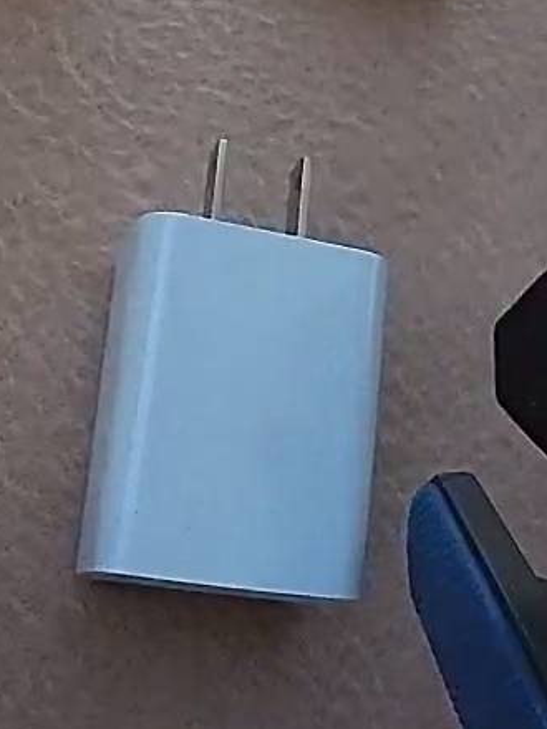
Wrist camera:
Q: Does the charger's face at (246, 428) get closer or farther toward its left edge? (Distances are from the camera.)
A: closer
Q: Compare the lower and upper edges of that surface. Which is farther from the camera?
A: the upper edge
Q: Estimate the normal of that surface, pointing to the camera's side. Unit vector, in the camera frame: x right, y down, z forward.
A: (0.30, -0.22, -0.93)
